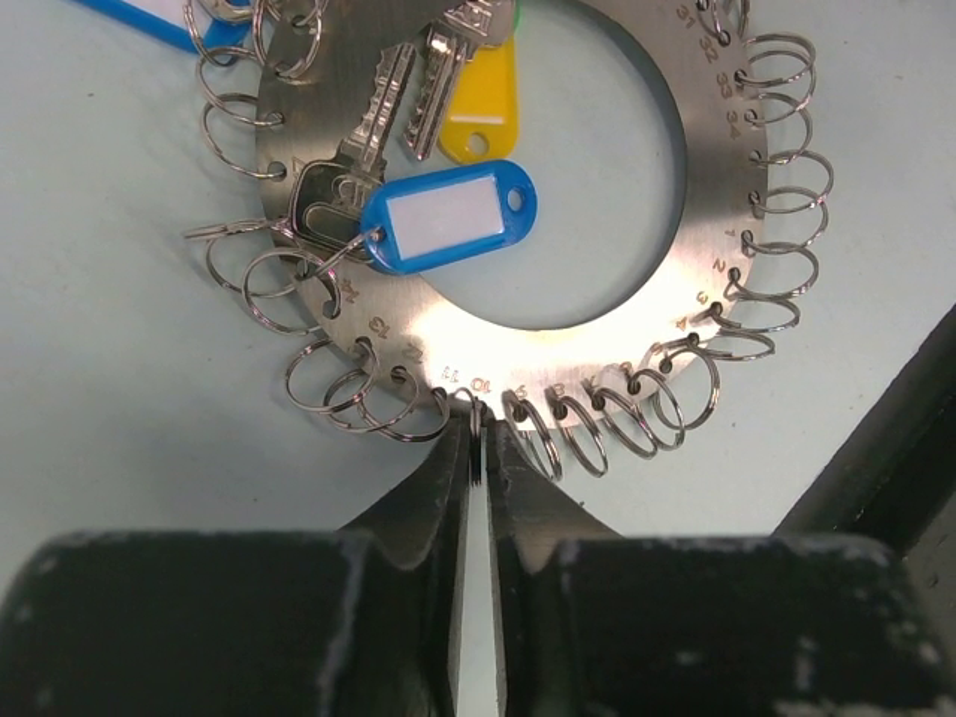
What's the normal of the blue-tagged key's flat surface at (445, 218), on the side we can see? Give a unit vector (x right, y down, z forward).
[0.25, 0.01, -0.97]

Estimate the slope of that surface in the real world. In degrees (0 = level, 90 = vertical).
1°.

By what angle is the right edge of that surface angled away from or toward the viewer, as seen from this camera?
Away from the viewer by 12°.

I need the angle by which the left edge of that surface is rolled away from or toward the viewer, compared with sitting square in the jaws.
Toward the viewer by 15°.

